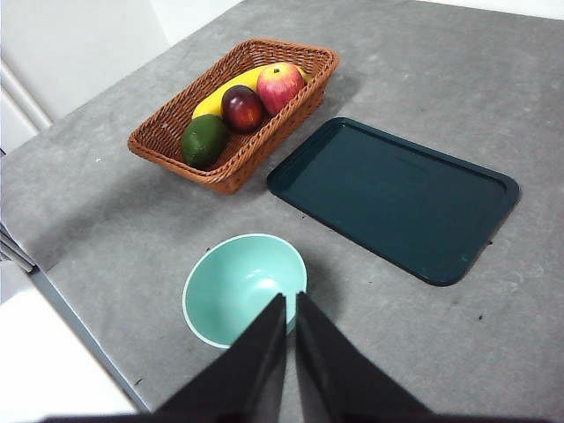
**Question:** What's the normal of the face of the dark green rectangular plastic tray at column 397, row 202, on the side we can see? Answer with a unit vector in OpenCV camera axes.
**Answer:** x=-0.23, y=-0.63, z=-0.74

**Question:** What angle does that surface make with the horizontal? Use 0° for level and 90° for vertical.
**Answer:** 0°

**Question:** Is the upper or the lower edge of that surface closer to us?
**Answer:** Lower

